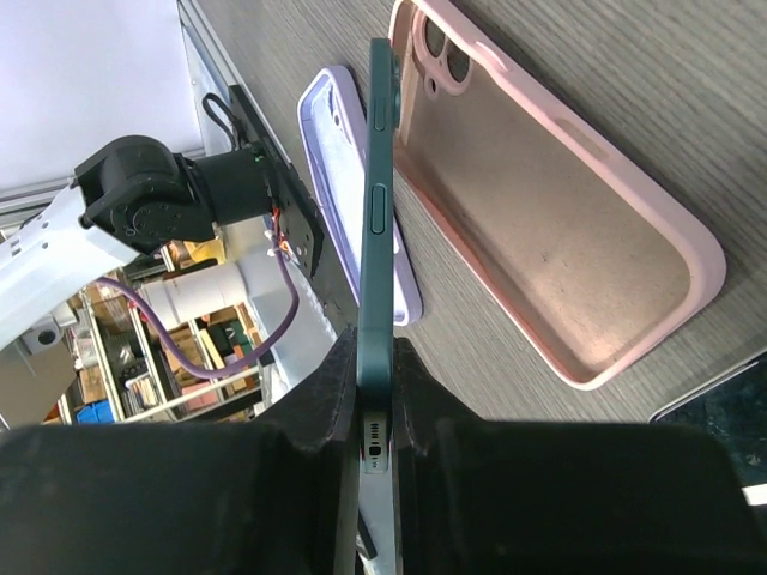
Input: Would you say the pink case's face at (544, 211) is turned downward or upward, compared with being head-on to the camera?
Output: down
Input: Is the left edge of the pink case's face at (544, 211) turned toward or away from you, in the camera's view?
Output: away
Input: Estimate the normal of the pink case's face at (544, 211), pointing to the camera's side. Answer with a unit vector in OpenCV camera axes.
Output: x=-0.87, y=0.30, z=-0.40
